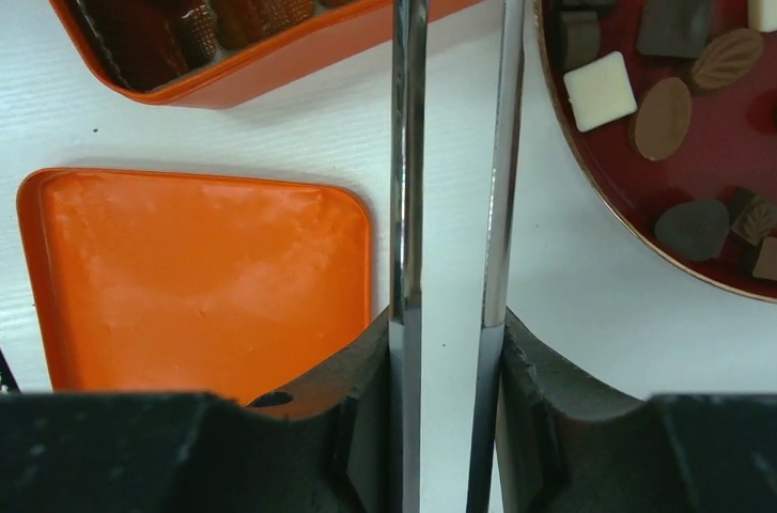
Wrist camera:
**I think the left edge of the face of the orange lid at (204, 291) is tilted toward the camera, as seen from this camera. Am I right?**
no

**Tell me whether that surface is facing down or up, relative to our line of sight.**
down

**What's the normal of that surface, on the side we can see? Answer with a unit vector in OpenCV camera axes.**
(-0.16, 0.27, -0.95)

